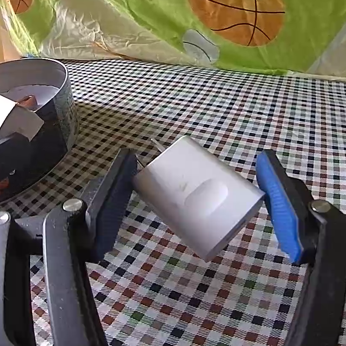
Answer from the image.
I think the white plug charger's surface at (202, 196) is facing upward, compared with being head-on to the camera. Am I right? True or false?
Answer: true
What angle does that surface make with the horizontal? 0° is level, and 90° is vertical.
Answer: 21 deg
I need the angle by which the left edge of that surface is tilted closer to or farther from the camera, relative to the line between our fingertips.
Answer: farther from the camera by 9 deg
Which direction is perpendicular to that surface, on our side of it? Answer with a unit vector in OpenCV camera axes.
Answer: x=-0.21, y=-0.42, z=-0.88
